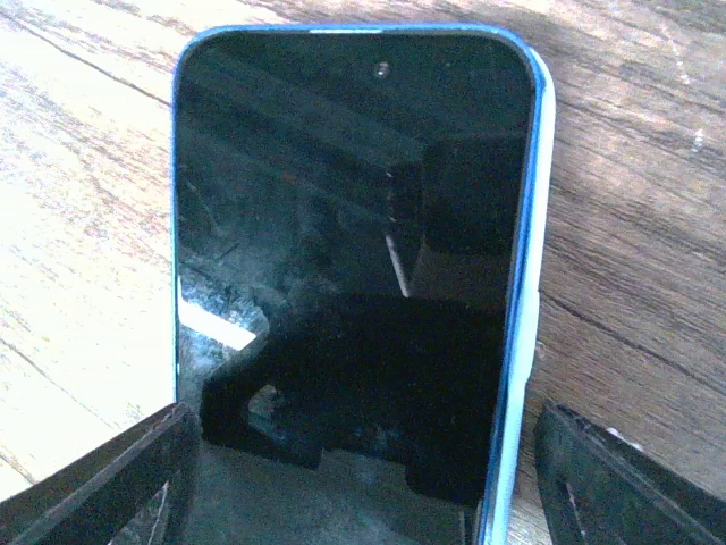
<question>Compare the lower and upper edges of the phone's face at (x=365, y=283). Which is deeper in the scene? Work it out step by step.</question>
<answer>Normal (right, down, forward): [-0.25, 0.16, -0.96]
Result: Lower.</answer>
